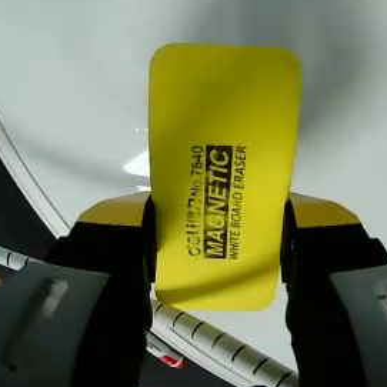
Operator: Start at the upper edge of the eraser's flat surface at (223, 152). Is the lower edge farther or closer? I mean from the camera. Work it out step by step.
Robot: Normal (right, down, forward): x=-0.09, y=0.36, z=-0.93
Result: farther
